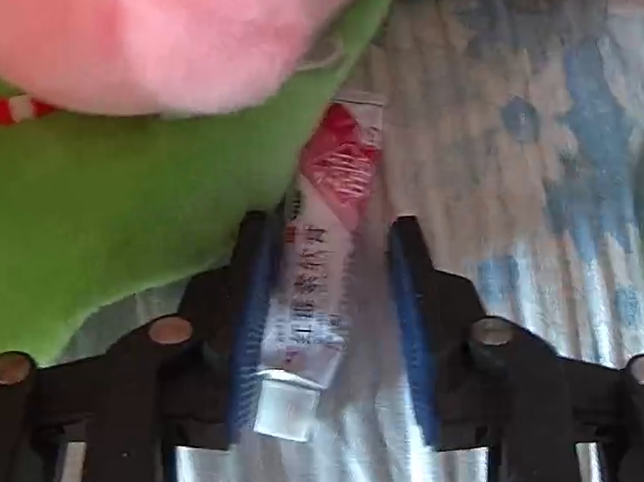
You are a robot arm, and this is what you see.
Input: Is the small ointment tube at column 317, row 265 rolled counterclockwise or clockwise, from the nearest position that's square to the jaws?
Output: Clockwise.
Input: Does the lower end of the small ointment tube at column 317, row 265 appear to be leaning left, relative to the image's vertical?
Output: Yes.
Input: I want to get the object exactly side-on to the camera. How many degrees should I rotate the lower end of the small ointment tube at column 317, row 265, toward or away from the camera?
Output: Turn it 7° away from the camera.
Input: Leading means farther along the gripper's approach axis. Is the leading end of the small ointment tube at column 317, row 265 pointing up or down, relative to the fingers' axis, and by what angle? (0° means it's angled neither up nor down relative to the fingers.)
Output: 49° up.
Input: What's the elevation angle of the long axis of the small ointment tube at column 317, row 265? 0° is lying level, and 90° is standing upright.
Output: 2°.
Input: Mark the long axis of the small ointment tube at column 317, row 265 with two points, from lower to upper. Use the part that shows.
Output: column 280, row 438 and column 353, row 90
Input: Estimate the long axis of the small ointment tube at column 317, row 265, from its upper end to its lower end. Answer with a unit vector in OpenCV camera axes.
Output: [-0.20, 0.97, -0.16]
